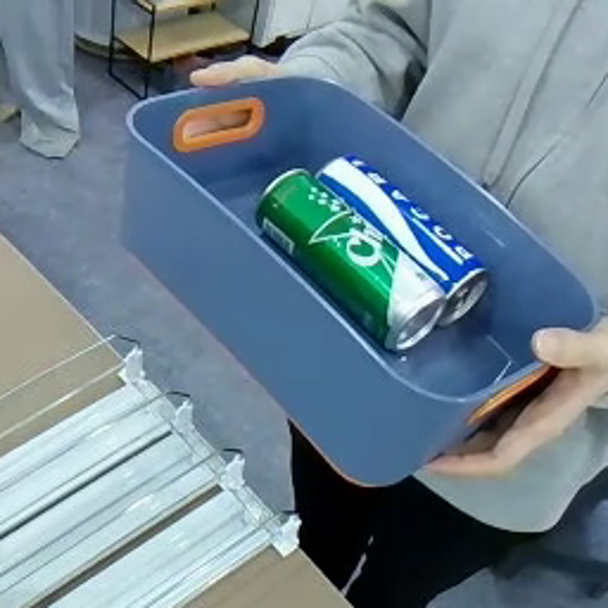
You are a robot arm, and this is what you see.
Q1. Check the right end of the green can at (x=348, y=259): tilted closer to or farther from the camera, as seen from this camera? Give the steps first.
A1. Ends: right (x=425, y=334); left (x=269, y=186)
Axis, left to right (right, down, forward): [0.65, 0.66, -0.38]
Result: closer to the camera

